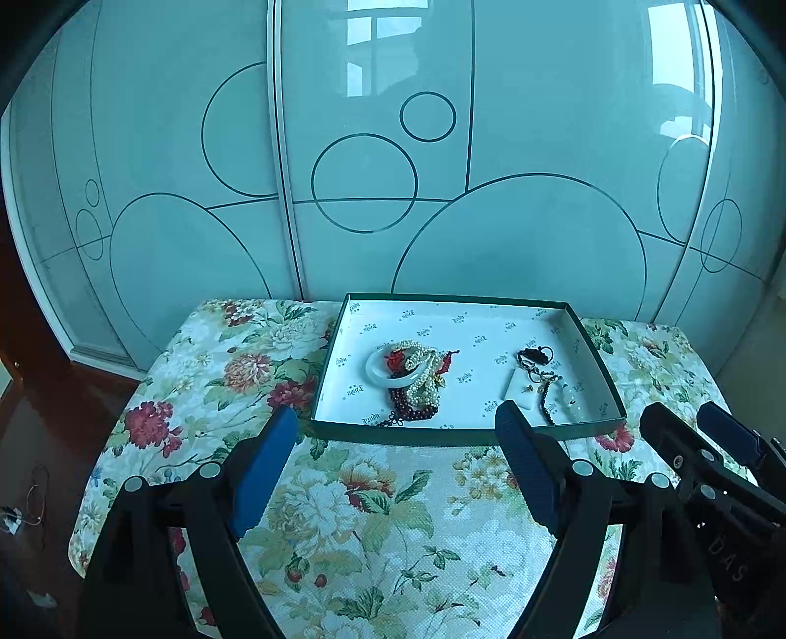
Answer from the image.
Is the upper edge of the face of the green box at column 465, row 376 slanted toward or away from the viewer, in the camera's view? away from the viewer
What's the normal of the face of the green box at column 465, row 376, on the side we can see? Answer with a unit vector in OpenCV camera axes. x=-0.01, y=-0.78, z=-0.62
